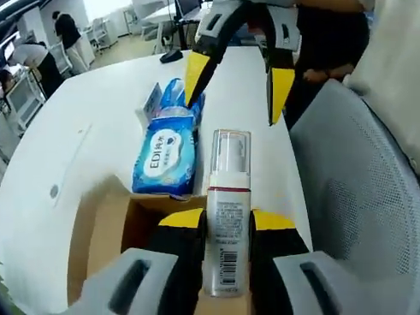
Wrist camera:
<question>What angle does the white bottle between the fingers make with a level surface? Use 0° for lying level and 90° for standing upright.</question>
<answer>18 deg</answer>
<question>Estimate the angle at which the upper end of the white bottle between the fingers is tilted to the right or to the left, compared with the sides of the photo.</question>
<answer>3 deg right</answer>
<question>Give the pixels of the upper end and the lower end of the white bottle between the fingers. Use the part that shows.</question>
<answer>(233, 129) and (223, 297)</answer>
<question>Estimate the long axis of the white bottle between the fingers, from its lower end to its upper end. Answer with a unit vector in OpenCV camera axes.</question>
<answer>(0.09, -0.96, 0.27)</answer>
